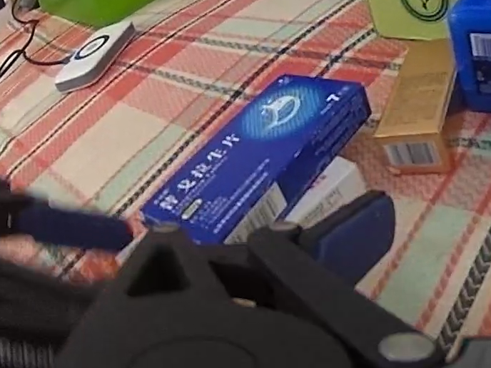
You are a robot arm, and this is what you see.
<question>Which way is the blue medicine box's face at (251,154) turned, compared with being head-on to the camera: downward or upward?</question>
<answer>Up</answer>
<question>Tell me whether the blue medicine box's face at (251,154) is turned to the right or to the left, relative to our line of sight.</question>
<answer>Left</answer>
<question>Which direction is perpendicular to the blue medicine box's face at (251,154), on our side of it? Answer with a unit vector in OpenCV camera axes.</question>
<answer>x=-0.37, y=-0.73, z=-0.57</answer>
